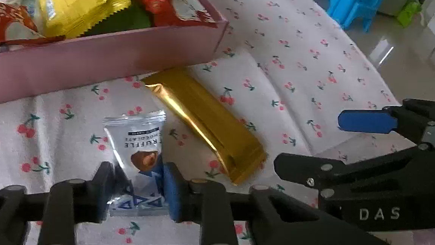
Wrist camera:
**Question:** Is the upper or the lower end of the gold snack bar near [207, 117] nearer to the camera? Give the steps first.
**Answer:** Ends: lower [256, 169]; upper [156, 66]
Axis, upper to lower (right, down, forward): [0.69, 0.70, -0.17]
Result: lower

